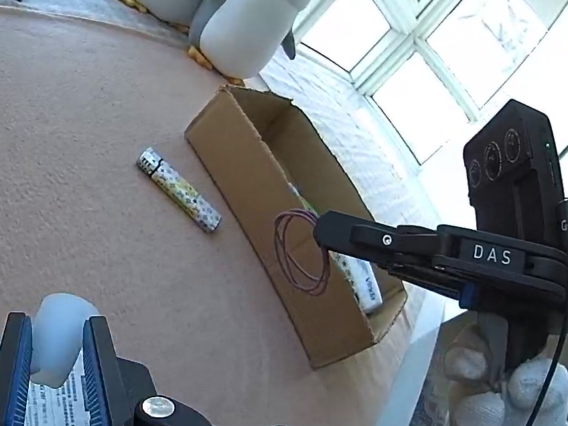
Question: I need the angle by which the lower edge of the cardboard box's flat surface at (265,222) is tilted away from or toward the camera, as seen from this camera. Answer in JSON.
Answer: {"direction": "away", "degrees": 12}

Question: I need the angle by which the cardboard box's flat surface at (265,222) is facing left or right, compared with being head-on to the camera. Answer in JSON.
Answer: {"direction": "left", "degrees": 31}

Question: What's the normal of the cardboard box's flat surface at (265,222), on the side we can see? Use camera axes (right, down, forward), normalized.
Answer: [-0.47, 0.16, -0.87]

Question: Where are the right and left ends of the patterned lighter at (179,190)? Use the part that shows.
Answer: (216,227) and (141,154)

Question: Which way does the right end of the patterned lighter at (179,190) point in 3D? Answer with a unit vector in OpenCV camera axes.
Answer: [0.67, 0.69, 0.26]

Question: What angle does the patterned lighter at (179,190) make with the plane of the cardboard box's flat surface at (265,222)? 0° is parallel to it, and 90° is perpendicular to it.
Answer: 25°

